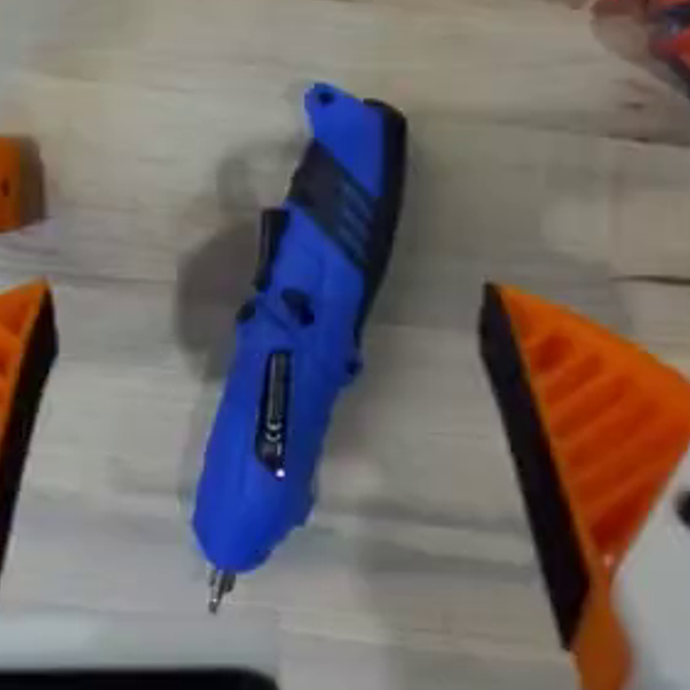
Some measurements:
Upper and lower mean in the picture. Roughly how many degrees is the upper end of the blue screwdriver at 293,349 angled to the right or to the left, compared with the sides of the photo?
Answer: right by 17 deg
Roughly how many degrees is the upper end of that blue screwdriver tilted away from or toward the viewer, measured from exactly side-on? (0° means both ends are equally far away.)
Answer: toward by 7 deg
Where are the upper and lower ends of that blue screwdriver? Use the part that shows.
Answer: 369,97 and 213,612
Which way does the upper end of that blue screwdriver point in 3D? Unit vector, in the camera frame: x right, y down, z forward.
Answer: (0.29, -0.95, -0.09)
